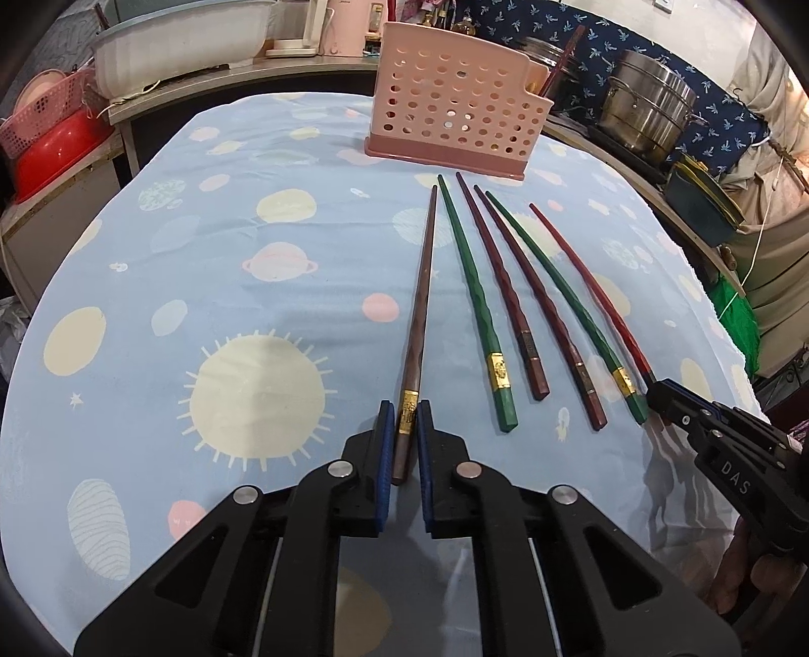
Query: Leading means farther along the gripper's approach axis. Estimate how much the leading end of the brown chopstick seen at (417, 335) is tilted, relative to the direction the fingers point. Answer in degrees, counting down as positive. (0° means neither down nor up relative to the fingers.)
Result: -36
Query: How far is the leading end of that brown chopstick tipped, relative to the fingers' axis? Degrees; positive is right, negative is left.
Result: 9
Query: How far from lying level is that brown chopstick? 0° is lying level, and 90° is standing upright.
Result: 1°
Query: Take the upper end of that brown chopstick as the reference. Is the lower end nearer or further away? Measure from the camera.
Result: Nearer
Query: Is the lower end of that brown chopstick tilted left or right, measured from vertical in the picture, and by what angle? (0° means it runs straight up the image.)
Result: Left by 7°
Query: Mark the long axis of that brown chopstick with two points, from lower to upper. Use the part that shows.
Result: (397, 485) and (434, 184)
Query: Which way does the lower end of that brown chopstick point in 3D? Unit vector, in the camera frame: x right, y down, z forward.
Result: [-0.12, 0.77, -0.63]
